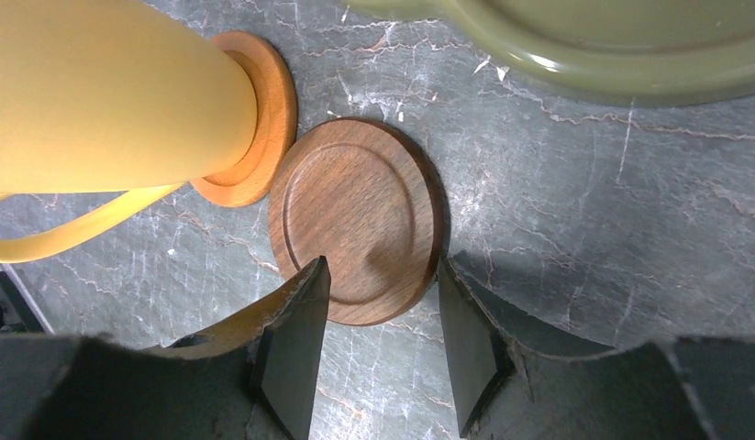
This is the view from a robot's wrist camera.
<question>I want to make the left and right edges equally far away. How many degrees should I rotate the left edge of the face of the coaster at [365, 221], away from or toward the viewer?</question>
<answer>Turn it toward the viewer by 33°</answer>
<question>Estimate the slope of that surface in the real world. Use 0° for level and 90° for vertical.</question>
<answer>2°</answer>
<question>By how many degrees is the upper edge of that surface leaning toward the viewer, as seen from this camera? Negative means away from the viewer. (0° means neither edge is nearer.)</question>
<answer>3</answer>
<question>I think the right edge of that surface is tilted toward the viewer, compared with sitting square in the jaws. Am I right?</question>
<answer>Yes</answer>
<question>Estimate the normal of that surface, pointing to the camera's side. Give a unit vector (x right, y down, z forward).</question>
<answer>(-0.51, 0.04, -0.86)</answer>
